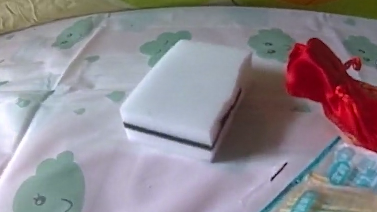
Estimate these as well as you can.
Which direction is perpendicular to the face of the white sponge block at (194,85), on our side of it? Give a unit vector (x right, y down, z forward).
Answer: x=-0.09, y=-0.73, z=-0.68
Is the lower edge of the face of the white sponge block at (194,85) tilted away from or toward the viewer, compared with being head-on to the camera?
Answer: toward
